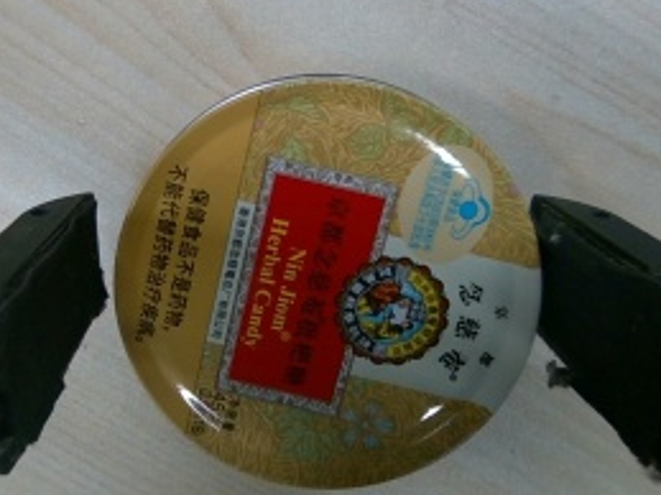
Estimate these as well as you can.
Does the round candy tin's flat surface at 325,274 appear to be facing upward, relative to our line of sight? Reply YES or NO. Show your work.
Normal (right, down, forward): x=0.09, y=0.23, z=-0.97
Result: NO

